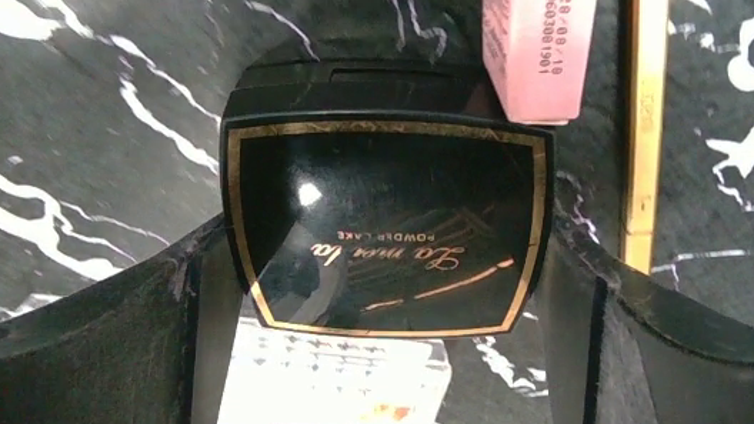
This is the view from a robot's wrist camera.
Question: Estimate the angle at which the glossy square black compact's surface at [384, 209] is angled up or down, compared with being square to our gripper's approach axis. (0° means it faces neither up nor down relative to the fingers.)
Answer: 17° up

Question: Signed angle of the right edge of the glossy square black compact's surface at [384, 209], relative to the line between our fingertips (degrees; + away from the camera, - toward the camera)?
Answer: 1

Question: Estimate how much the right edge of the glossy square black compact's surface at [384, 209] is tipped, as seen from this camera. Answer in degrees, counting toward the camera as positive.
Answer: 1

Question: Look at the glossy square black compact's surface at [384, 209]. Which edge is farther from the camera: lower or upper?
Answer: Lower

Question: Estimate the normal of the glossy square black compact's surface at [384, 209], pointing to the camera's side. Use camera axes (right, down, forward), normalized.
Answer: [-0.03, 0.62, -0.79]

